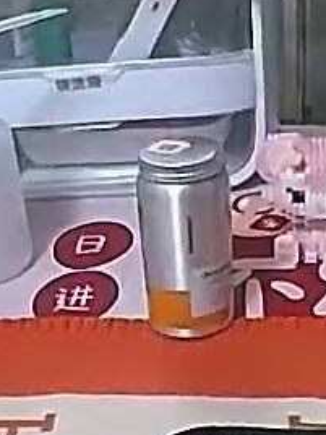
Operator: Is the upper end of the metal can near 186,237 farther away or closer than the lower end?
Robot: Closer.
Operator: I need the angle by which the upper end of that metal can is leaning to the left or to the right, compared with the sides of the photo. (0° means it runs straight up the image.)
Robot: 4 deg left.
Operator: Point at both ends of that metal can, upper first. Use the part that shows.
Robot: 180,137 and 192,338
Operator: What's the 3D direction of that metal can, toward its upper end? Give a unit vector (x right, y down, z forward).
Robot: (-0.07, -0.92, -0.38)
